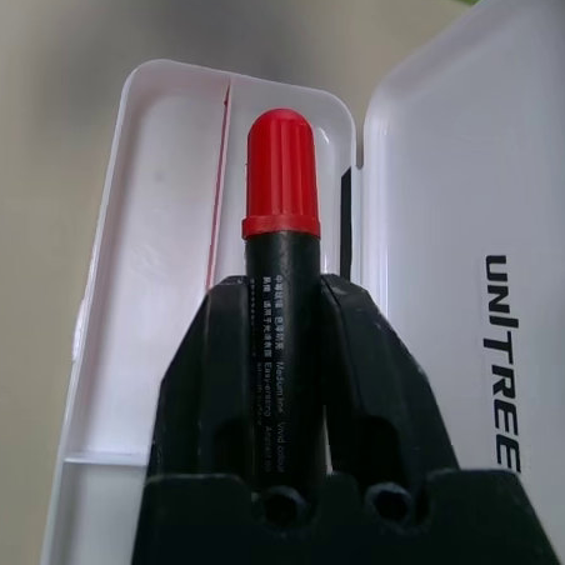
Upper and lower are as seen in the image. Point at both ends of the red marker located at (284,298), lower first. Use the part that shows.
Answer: (288,496) and (280,109)
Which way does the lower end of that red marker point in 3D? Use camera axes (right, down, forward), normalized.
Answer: (0.02, 0.97, -0.25)
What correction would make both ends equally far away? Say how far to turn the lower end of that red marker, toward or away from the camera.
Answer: turn it away from the camera by 15 degrees
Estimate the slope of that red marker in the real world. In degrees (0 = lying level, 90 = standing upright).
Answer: 0 degrees
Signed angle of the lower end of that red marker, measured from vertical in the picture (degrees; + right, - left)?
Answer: 1
